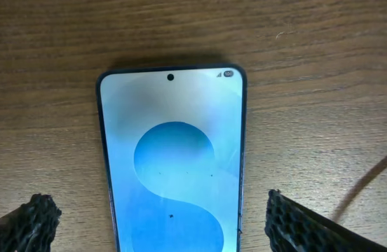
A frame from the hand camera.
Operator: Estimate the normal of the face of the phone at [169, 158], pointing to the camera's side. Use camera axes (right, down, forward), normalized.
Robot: (0.11, 0.24, -0.96)
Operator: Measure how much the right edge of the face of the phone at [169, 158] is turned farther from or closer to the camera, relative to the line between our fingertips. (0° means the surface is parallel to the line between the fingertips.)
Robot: Closer by 1°.
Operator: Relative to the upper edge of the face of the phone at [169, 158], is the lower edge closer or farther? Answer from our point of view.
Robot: Farther.
